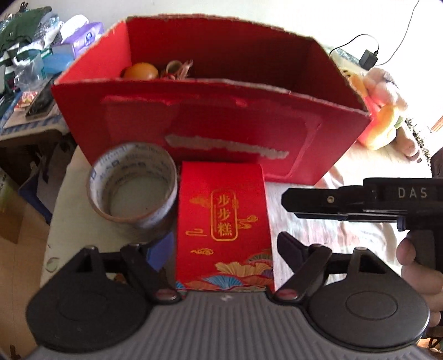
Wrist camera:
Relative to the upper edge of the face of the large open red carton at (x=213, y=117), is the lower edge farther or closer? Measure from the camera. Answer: farther
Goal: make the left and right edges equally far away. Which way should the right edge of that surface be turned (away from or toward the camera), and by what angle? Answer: turn it away from the camera by 3 degrees
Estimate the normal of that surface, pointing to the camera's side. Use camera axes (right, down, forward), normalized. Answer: x=-0.01, y=0.86, z=-0.52
